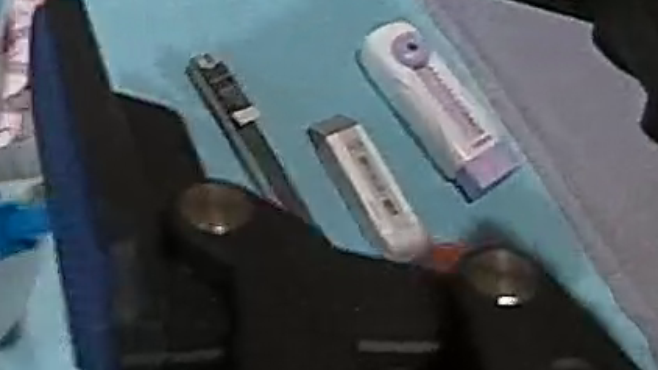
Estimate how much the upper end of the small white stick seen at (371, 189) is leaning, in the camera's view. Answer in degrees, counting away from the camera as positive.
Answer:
15
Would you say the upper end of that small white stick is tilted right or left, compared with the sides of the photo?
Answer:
Left.
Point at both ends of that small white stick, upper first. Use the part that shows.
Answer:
(324, 117) and (416, 260)
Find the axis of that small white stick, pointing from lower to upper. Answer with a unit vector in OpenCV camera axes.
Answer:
(-0.52, -0.80, 0.29)
